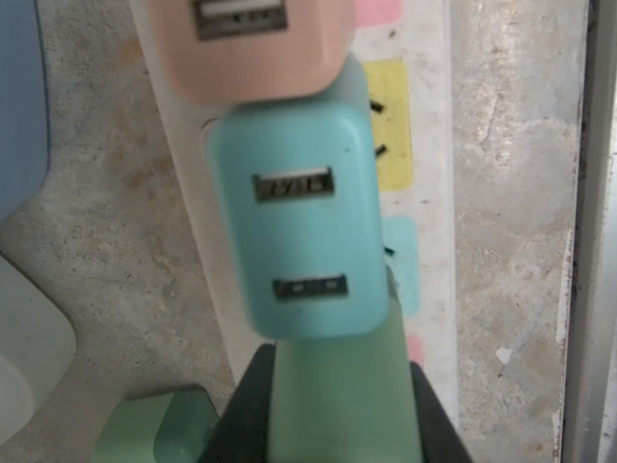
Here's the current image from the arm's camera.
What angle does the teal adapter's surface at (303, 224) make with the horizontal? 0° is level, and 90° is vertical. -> 2°
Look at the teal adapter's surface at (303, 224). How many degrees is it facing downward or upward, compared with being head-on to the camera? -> Down by 32°
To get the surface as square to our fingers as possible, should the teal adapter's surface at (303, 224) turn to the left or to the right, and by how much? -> Turn it right by 3°
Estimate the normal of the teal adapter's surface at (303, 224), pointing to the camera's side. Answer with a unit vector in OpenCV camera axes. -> (-0.08, 0.54, -0.84)
